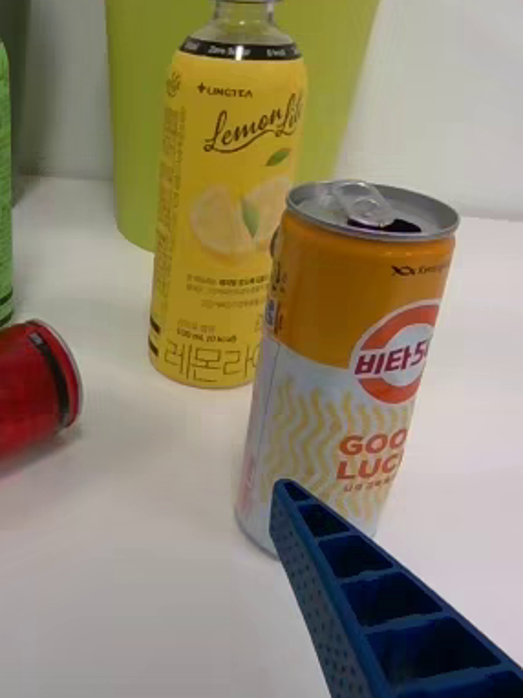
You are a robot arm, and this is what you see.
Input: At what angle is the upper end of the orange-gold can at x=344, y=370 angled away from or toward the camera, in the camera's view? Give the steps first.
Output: Ends: upper x=368, y=182; lower x=317, y=562
Axis, lower to upper (right, down, forward): x=0.07, y=-0.88, z=-0.48
Result: Toward by 32°
